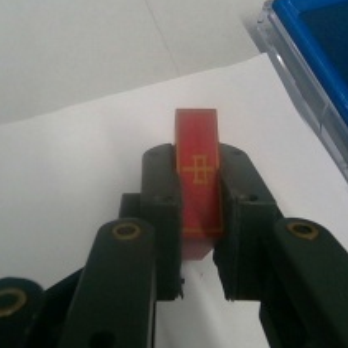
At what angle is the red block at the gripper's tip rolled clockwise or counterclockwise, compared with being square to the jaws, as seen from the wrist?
2 deg counterclockwise
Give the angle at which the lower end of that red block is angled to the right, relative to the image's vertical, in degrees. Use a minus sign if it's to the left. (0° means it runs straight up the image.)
4
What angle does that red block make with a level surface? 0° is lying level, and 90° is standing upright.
1 deg
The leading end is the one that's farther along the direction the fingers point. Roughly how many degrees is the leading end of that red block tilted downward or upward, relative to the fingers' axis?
50 deg upward
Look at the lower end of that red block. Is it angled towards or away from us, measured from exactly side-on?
Towards us
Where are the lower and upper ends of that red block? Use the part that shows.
[204, 258] and [193, 108]
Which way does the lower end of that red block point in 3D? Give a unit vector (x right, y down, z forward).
x=0.04, y=0.94, z=-0.33
